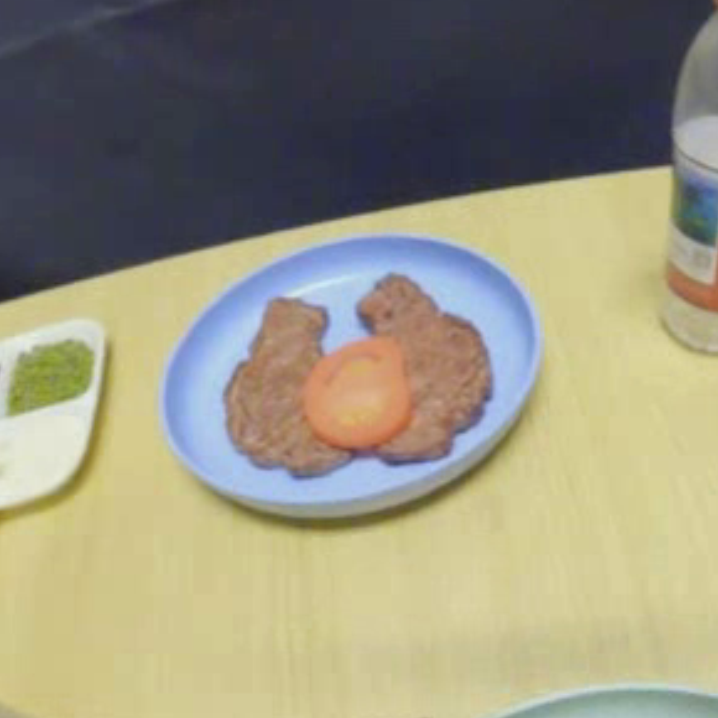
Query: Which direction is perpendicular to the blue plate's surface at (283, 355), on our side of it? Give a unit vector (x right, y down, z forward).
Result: (-0.22, -0.66, -0.72)
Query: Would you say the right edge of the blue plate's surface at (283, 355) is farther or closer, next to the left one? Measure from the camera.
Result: Closer
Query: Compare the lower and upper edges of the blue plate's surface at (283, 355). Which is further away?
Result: The upper edge
